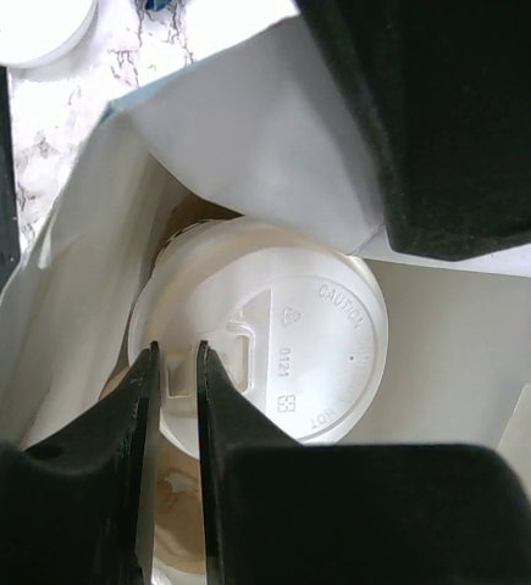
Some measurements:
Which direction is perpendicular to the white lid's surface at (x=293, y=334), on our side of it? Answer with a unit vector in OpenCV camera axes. x=0.31, y=0.28, z=-0.91
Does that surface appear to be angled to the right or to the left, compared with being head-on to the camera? right
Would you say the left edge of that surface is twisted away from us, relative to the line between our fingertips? no
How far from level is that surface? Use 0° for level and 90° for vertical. 6°
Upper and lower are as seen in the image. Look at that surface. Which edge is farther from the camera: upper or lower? lower
